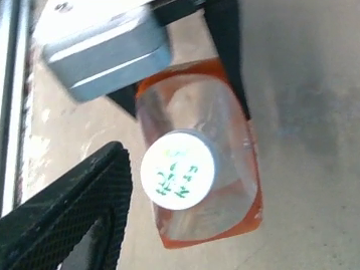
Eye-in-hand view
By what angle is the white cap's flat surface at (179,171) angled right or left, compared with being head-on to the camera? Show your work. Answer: Normal (right, down, forward): (-0.13, 0.09, -0.99)
Result: left by 7°
